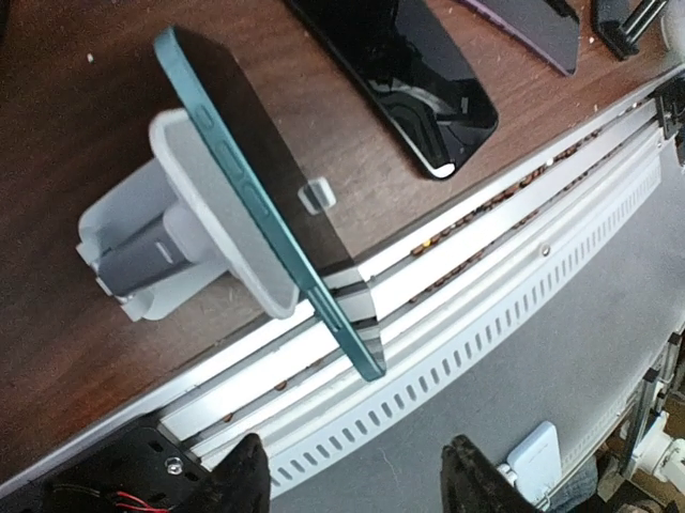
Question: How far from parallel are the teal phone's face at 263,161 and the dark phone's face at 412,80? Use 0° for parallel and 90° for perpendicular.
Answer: 69 deg

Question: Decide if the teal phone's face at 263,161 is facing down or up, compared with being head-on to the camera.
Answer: Up

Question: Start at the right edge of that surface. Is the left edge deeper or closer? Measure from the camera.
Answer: Closer

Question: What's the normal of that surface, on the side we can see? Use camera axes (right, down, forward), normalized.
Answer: [0.89, -0.43, -0.16]

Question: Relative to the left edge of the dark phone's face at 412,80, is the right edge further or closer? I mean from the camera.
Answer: Further

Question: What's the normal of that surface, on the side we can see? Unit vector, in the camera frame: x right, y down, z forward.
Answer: [0.35, 0.21, -0.91]

